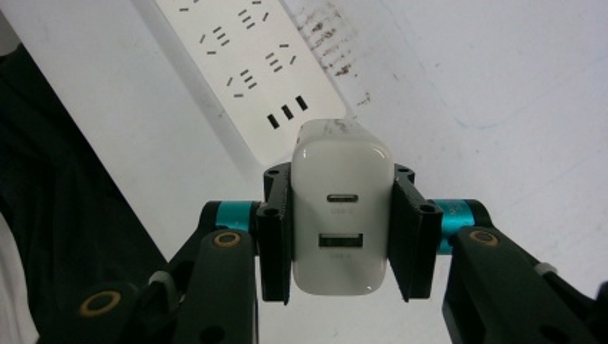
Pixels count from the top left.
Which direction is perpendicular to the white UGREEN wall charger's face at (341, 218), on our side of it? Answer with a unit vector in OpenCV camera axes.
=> x=-0.02, y=0.27, z=-0.96
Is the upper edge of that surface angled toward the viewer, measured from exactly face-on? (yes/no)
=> Yes.
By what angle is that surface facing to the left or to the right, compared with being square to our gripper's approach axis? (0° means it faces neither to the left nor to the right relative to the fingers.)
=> Left by 1 degree.
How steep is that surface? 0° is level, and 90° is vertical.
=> 12 degrees.
